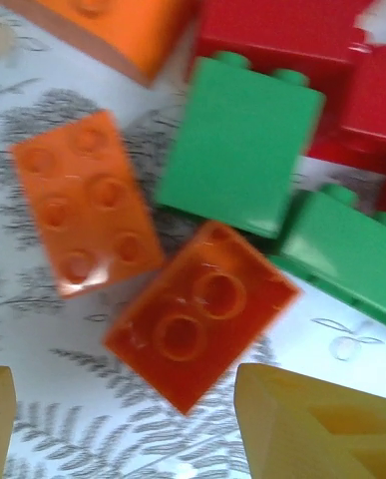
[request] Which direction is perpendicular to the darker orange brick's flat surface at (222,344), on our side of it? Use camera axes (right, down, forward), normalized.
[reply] x=0.11, y=0.03, z=-0.99
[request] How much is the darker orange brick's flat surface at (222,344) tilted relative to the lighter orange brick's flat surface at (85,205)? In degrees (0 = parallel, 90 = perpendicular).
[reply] 2 deg
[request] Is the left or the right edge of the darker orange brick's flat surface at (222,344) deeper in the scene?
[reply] the right edge
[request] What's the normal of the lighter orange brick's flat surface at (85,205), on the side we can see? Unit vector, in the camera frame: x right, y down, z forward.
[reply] x=0.12, y=0.00, z=-0.99
